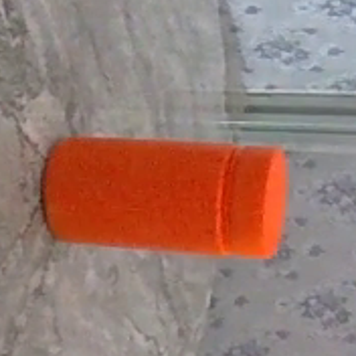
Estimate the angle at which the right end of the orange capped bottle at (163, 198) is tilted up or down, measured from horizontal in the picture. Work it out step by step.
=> Ends: right (286, 206); left (40, 190)
Result: down by 4 deg
